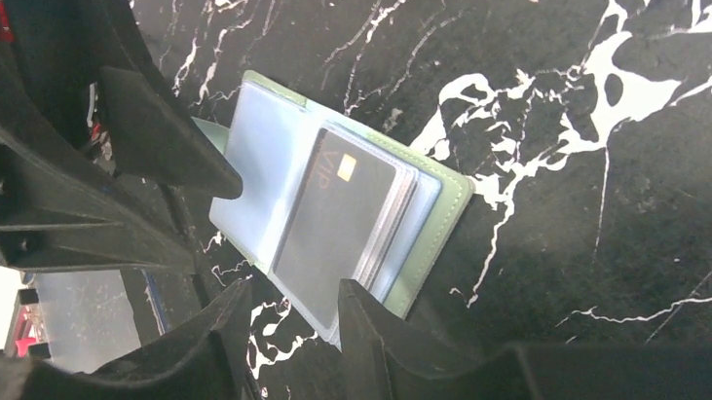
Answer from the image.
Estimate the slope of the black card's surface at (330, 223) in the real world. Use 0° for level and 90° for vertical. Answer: 4°
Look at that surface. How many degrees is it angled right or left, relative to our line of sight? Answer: 45° left
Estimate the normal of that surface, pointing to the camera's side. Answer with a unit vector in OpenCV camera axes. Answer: [-0.67, -0.05, -0.74]
